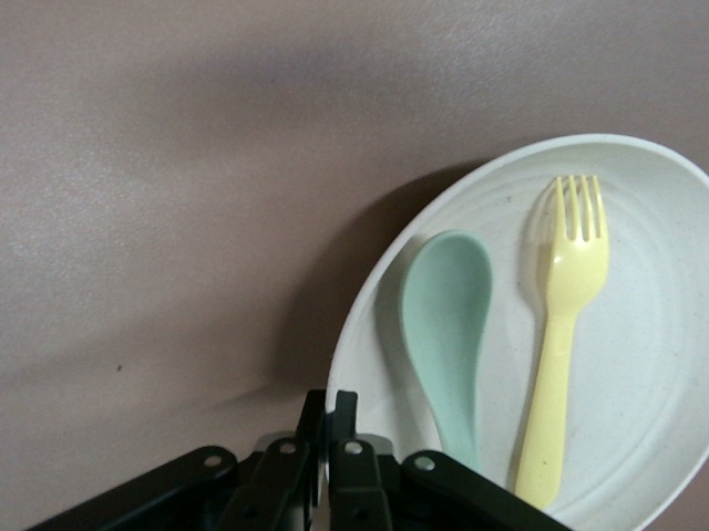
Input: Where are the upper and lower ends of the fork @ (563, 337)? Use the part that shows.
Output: (593, 176) and (530, 504)
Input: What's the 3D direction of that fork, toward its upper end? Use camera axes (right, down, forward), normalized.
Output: (0.05, -0.97, -0.24)
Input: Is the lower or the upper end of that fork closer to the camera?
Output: Upper
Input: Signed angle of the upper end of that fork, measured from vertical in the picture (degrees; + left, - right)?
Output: -11
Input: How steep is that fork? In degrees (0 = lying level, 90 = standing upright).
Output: 1 degree
